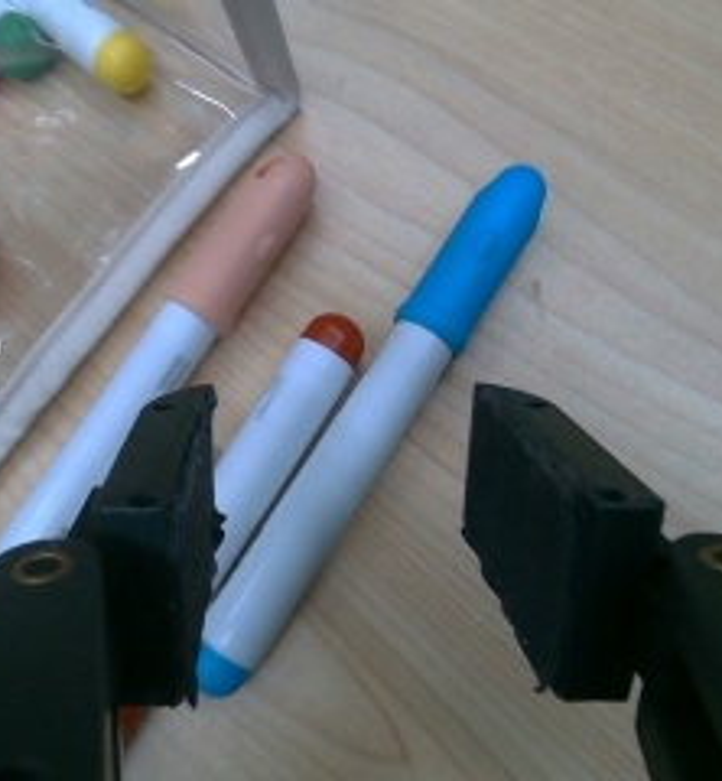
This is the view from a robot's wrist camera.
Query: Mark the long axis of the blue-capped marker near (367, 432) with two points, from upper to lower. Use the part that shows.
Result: (538, 172) and (198, 688)
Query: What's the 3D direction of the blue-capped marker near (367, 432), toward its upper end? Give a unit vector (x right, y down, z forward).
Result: [0.54, -0.82, 0.18]
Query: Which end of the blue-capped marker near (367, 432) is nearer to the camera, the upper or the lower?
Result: The lower end
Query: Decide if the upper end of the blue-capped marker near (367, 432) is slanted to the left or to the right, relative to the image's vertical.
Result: To the right
